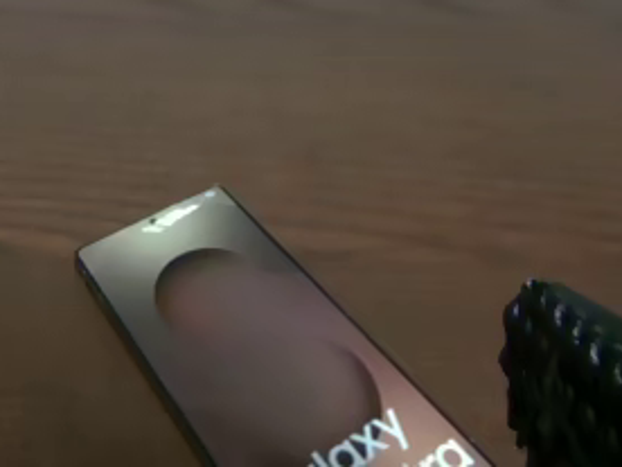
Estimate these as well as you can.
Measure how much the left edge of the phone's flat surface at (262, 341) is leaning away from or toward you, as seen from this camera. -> toward by 3 degrees
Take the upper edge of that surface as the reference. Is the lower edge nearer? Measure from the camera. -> yes
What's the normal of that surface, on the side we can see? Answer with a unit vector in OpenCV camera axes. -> [0.08, -0.68, -0.73]
